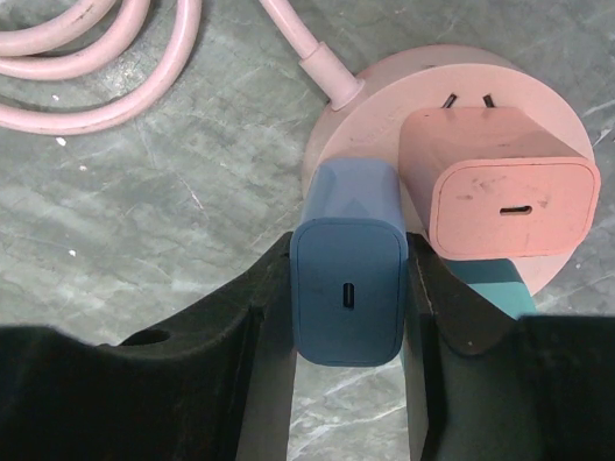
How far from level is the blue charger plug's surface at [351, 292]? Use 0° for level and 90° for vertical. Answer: 9 degrees
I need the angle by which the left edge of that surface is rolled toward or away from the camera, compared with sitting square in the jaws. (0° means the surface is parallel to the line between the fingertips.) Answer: 2 degrees toward
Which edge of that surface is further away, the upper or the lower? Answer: lower
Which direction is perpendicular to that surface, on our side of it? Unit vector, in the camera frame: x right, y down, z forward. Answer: [-0.10, 0.42, -0.90]
